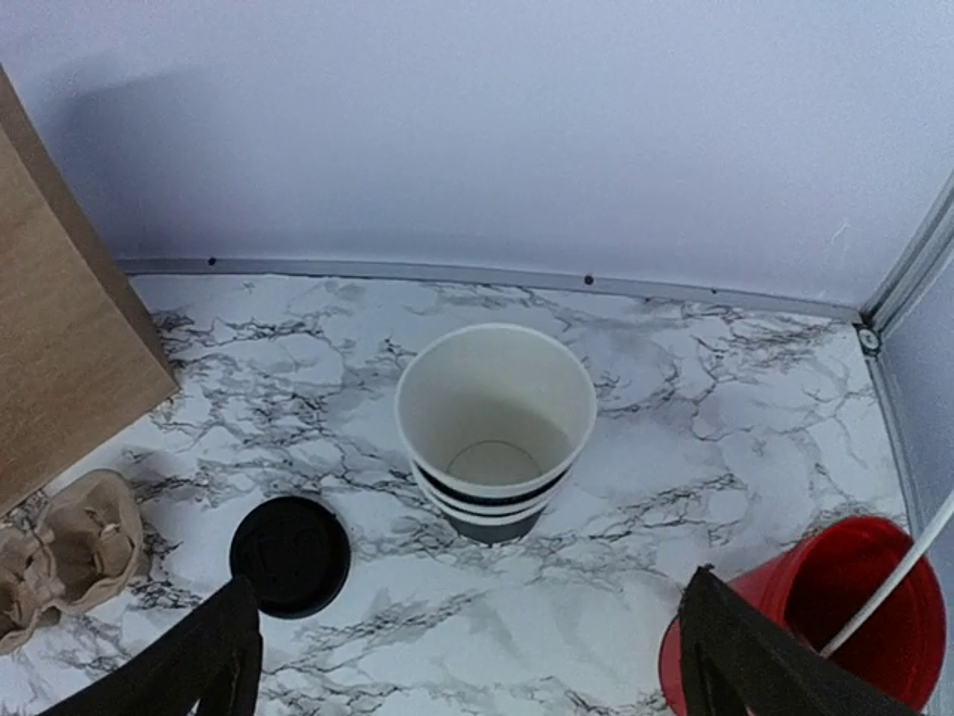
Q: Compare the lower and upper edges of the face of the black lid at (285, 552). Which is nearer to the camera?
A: Lower
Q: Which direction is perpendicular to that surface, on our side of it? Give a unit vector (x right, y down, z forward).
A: x=-0.01, y=-0.56, z=-0.83
